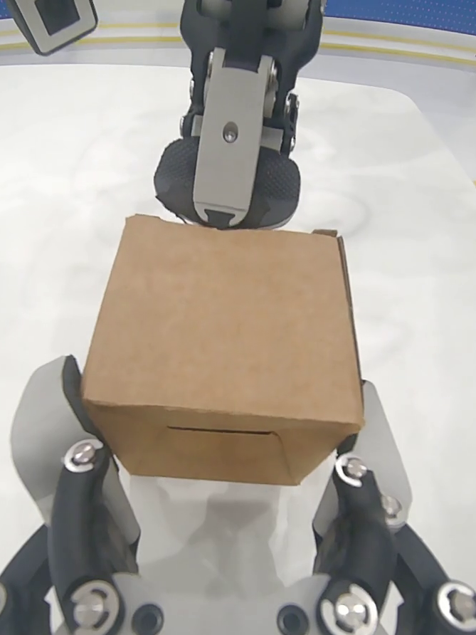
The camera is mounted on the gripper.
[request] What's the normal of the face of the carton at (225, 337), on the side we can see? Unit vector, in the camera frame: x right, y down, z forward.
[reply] (0.06, -0.68, -0.73)
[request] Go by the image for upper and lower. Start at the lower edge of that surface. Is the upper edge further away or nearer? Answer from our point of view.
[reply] further away
